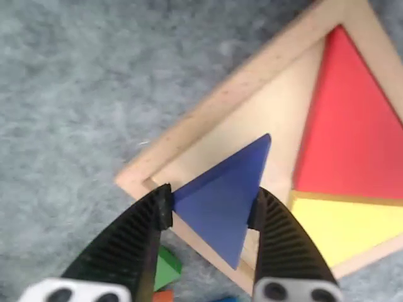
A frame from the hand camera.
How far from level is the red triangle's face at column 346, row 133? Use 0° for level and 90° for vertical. 0°
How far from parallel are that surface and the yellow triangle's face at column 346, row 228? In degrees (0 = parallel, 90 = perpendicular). 2°
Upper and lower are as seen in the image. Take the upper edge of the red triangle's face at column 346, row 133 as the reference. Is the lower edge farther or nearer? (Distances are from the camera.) farther
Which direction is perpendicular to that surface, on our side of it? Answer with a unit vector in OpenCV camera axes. x=-0.01, y=0.47, z=-0.88
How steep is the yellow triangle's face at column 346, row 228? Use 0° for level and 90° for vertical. 2°
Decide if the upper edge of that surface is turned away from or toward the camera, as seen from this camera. toward the camera
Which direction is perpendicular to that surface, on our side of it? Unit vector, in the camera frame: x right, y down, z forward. x=-0.03, y=0.50, z=-0.87
